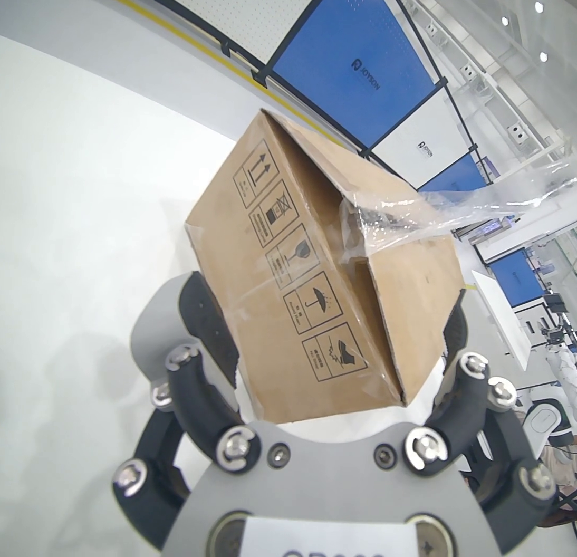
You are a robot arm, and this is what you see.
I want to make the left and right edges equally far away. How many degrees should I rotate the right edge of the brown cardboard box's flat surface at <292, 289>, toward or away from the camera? turn it 44° away from the camera
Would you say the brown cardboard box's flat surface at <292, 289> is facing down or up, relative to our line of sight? down
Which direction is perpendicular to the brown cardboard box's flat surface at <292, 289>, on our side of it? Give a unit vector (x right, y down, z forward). (-0.69, 0.13, -0.71)
